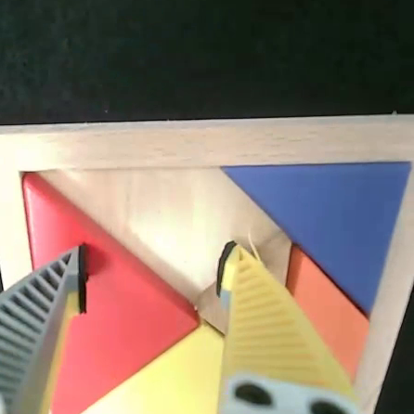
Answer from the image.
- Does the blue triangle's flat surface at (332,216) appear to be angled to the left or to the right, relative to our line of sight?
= Right
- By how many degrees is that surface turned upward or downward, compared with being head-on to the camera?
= 28 deg down
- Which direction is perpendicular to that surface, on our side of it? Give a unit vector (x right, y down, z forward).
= x=0.18, y=0.41, z=-0.89
